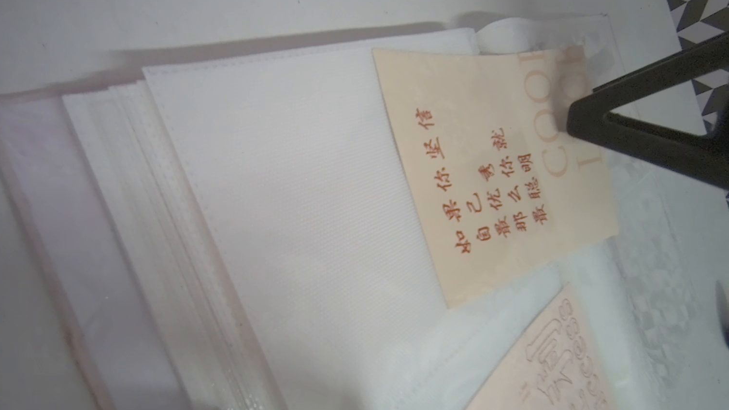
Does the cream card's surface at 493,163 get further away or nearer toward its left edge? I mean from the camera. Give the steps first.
Normal (right, down, forward): [0.59, -0.23, -0.77]
Result: nearer
